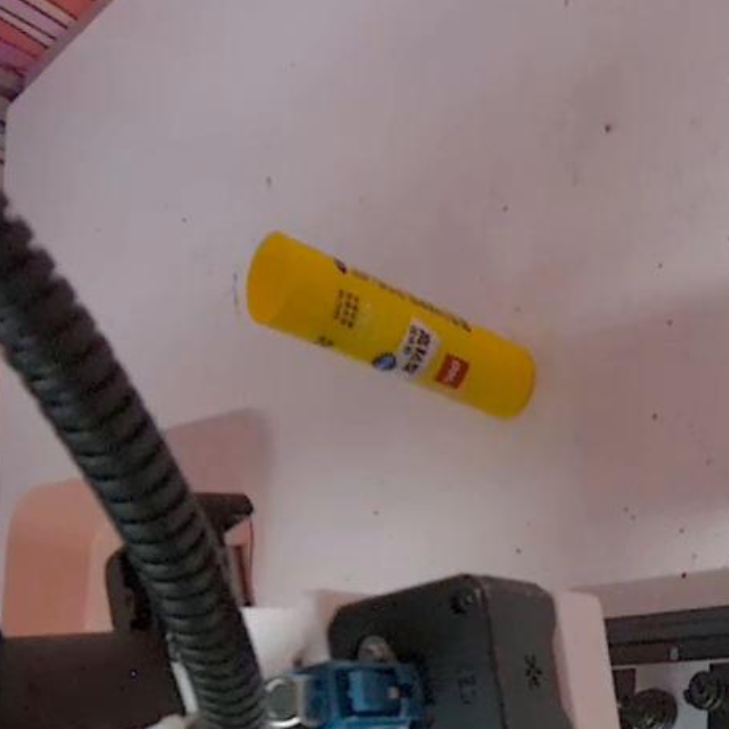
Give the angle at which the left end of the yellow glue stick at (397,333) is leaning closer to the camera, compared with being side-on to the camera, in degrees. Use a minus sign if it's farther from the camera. 32
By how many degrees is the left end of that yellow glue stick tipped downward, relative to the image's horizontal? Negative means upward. -24
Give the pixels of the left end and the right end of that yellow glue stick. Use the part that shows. (249,268) and (531,392)
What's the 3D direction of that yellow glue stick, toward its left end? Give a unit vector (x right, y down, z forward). [-0.82, -0.27, -0.51]
